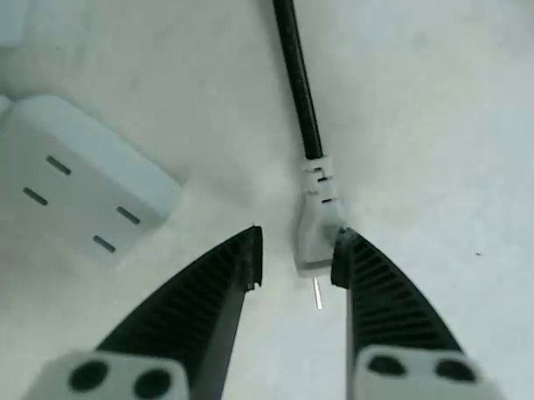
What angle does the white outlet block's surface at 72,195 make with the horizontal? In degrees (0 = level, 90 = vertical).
2°
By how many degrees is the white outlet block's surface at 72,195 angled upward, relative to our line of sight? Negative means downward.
-23
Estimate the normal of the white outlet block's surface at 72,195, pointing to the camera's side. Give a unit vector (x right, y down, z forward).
[-0.03, 0.37, -0.93]
